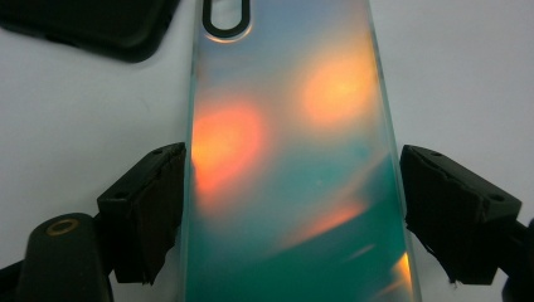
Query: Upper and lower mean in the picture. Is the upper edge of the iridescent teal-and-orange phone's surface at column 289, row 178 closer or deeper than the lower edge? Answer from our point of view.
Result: deeper
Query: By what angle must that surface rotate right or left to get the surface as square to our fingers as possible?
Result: turn it 1° right
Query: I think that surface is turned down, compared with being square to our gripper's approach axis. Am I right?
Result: no
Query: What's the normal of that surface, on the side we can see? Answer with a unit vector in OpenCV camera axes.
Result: x=-0.01, y=-0.25, z=-0.97
